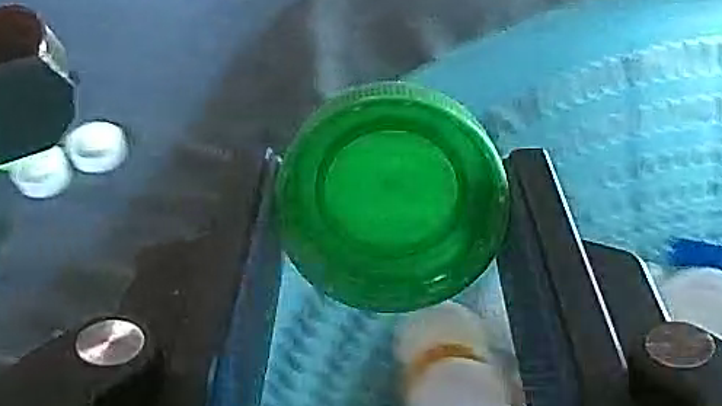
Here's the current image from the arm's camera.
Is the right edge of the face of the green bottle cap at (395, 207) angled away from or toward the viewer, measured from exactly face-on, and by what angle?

5 degrees toward the viewer

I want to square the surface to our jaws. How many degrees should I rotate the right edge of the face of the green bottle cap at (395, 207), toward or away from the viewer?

turn it 7 degrees away from the viewer

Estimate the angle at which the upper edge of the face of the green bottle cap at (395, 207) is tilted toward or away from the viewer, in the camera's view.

6 degrees toward the viewer

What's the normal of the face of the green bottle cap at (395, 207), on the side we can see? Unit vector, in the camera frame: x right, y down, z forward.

(-0.13, 0.10, -0.99)

